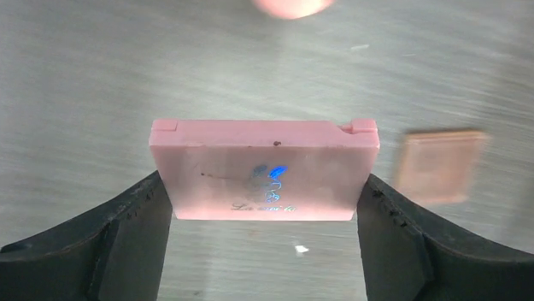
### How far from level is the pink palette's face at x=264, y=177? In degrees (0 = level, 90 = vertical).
21 deg

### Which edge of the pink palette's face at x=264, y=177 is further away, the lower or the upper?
lower

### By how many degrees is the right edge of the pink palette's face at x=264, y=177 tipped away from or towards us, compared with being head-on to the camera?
towards by 2 deg

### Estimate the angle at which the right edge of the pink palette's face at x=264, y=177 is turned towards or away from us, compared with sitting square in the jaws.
towards by 1 deg

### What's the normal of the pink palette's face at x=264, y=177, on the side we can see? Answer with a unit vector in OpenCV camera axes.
(-0.01, 0.76, -0.65)

